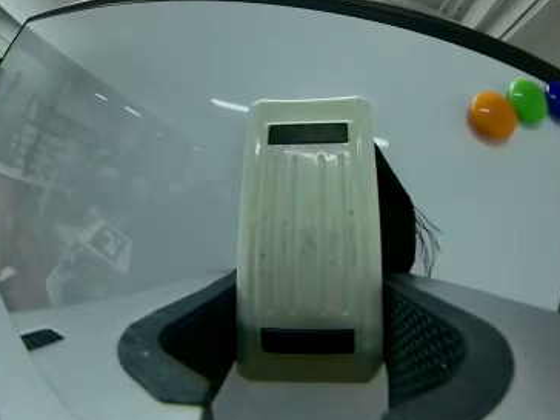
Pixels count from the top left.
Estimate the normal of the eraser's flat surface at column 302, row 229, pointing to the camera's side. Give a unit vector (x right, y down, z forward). [-0.21, -0.09, -0.97]
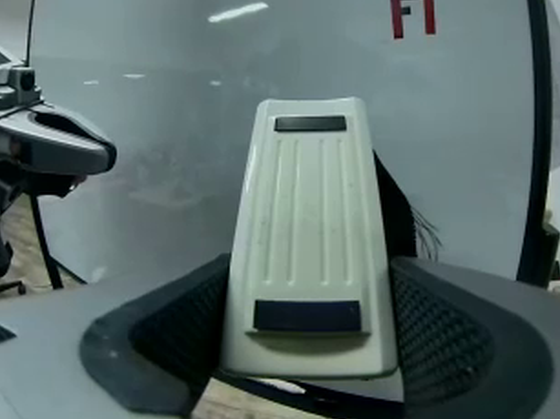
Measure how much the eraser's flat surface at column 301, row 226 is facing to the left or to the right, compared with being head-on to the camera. to the left by 7°
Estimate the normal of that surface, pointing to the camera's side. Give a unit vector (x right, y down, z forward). [-0.18, -0.41, -0.89]
